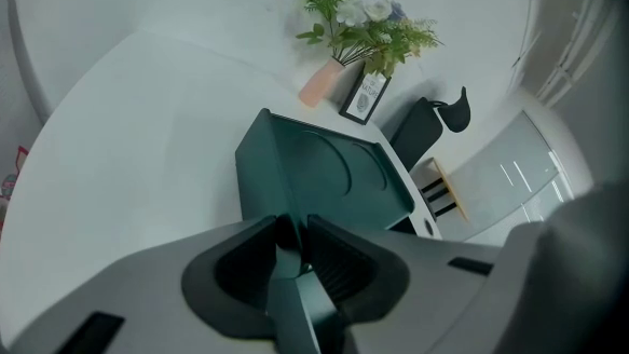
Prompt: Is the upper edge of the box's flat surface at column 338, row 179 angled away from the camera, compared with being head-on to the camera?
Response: yes

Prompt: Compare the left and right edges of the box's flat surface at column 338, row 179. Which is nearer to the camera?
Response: the left edge

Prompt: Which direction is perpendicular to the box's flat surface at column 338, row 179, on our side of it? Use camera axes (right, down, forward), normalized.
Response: [0.63, -0.45, -0.63]

